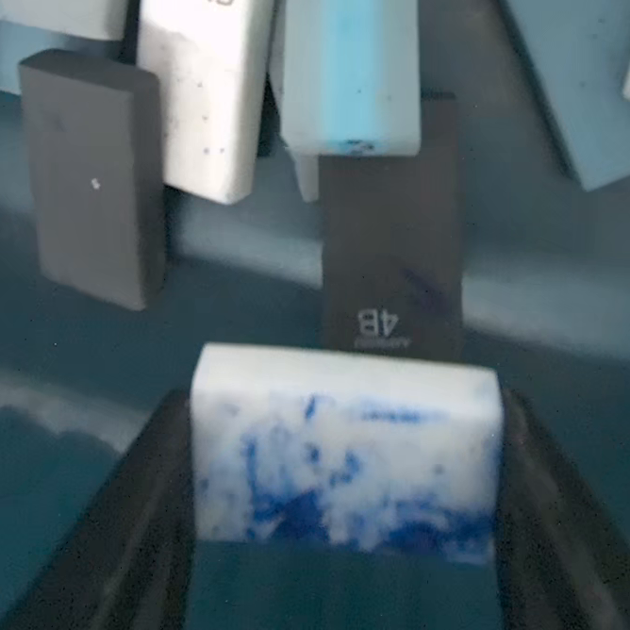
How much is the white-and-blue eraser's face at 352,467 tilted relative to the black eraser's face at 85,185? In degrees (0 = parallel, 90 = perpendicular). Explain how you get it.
Normal (right, down, forward): x=-0.09, y=0.40, z=-0.91
Other normal: x=-0.25, y=0.61, z=-0.76
Result: 17 degrees
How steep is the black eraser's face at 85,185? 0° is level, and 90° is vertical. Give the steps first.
Normal (right, down, forward): x=-0.25, y=0.61, z=-0.76
Up: x=-0.16, y=0.42, z=-0.90
Result: 15 degrees
